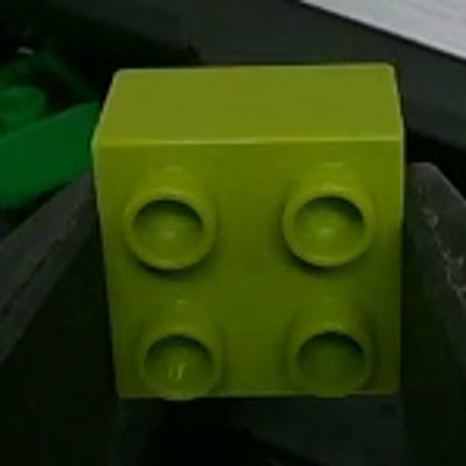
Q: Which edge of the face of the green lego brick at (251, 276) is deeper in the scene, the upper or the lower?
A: Lower
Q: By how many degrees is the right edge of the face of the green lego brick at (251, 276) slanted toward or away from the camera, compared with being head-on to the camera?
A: 0°
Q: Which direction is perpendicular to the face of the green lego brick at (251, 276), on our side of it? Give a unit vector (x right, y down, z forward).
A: [-0.01, 0.44, -0.90]
